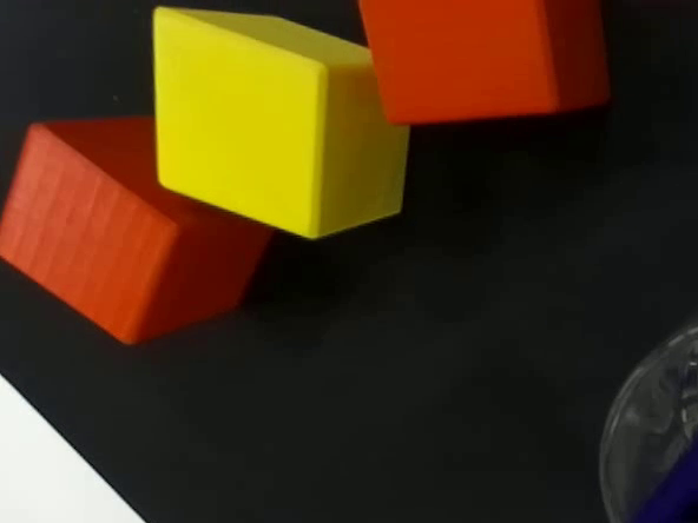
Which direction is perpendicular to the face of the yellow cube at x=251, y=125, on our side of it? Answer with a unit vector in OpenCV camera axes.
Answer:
x=-0.53, y=0.24, z=-0.81
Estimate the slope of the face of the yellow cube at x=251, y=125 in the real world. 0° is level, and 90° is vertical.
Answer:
1 degree
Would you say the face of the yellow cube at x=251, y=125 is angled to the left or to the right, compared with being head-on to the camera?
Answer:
To the left
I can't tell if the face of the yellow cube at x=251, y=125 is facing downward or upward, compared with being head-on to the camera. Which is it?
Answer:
Downward
